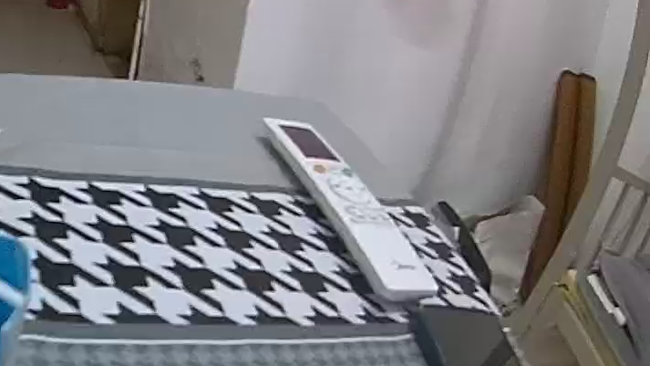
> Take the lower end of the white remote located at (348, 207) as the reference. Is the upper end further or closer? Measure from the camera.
further
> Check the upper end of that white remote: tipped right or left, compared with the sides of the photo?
left
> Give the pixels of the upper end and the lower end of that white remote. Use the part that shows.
(274, 109) and (412, 313)
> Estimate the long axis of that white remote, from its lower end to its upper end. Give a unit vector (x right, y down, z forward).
x=-0.42, y=-0.54, z=0.72
